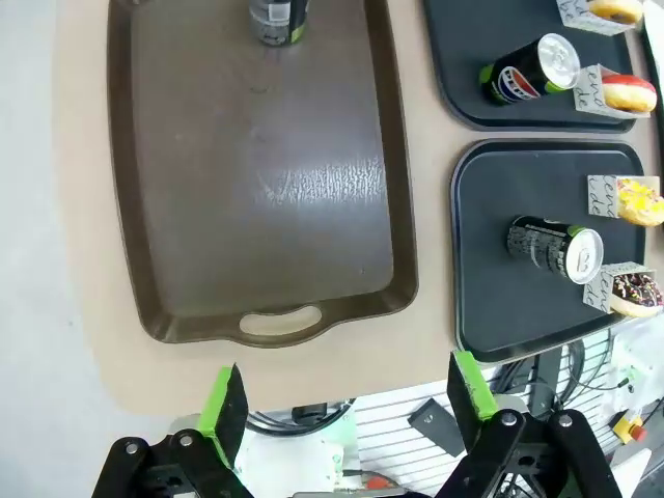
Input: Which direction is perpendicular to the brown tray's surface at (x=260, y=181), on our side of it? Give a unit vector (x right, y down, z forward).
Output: x=0.12, y=0.18, z=-0.98
